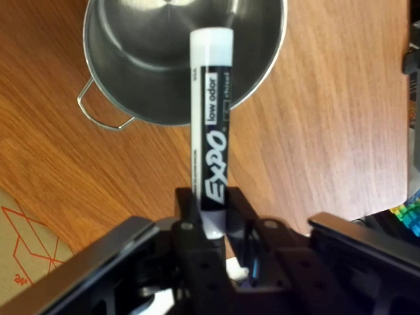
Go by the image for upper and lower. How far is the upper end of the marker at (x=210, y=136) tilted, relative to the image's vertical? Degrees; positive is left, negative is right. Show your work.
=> Ends: upper (x=210, y=27); lower (x=209, y=239)
Result: 0
